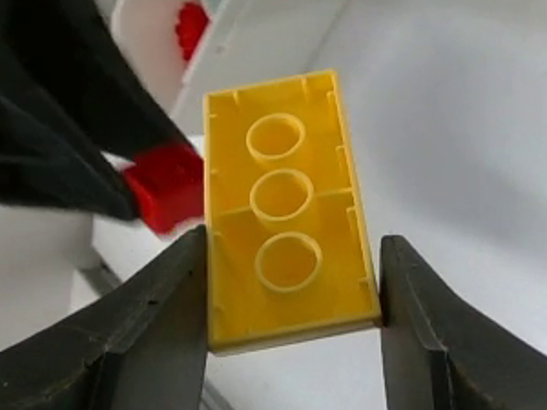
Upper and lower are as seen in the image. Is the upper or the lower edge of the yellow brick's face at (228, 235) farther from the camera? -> The upper edge.
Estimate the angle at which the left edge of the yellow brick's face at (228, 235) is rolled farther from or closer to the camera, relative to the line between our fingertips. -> Farther from the camera by 10°.
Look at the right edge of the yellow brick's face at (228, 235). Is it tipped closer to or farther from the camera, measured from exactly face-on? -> Closer to the camera.
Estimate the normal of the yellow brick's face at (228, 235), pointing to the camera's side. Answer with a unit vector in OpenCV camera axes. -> [-0.24, -0.55, -0.80]
